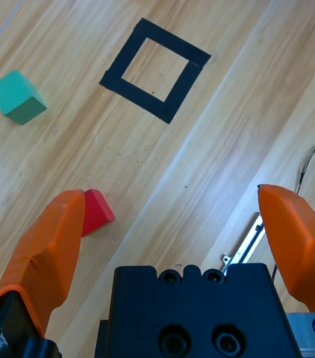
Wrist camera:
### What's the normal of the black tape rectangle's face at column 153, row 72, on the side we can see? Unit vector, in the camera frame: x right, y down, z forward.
(-0.05, -0.11, -0.99)

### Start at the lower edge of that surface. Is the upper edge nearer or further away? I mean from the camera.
further away

